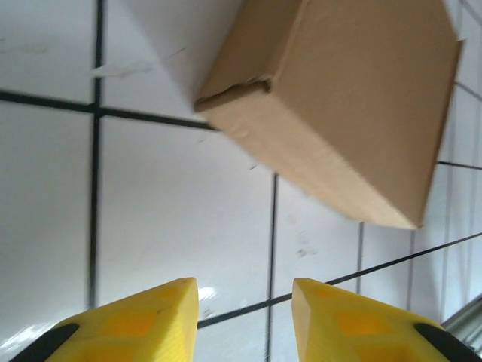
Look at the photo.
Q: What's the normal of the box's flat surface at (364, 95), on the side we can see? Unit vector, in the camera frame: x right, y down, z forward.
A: (0.62, 0.03, -0.79)
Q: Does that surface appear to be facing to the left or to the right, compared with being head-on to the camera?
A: Right.
